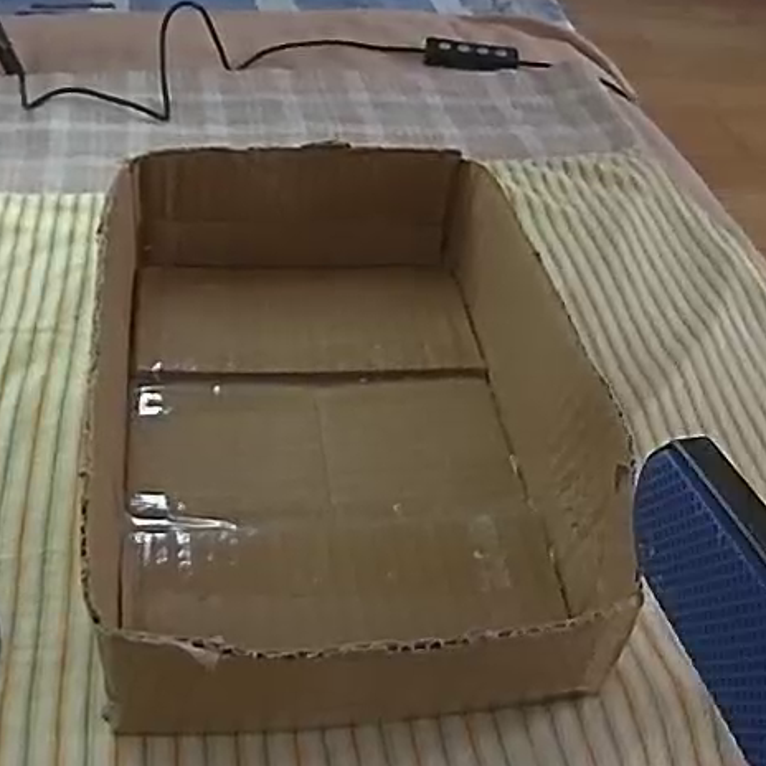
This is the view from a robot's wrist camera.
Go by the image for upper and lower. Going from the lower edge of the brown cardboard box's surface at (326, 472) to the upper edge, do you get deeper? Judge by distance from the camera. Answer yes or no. yes
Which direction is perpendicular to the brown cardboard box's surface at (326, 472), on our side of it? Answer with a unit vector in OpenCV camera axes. (0.12, -0.73, -0.68)
